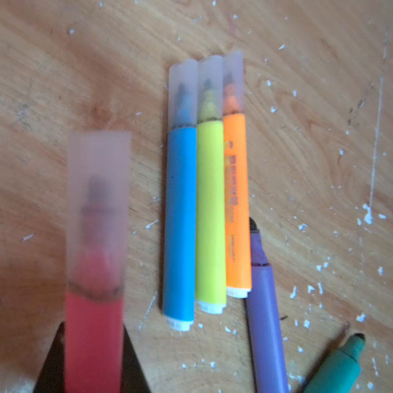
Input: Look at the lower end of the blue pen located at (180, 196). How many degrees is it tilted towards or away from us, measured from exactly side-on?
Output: 8 degrees towards us
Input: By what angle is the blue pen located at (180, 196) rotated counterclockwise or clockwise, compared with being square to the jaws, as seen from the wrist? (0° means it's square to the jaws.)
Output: 3 degrees clockwise
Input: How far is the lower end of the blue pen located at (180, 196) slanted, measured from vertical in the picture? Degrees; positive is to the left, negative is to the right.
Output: 1
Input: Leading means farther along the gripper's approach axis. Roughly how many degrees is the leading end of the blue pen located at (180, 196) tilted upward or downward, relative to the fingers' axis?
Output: 58 degrees upward
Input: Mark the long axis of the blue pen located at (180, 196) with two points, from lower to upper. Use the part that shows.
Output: (178, 330) and (181, 60)
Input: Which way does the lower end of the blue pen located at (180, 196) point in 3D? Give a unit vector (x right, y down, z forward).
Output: x=0.00, y=0.99, z=-0.11
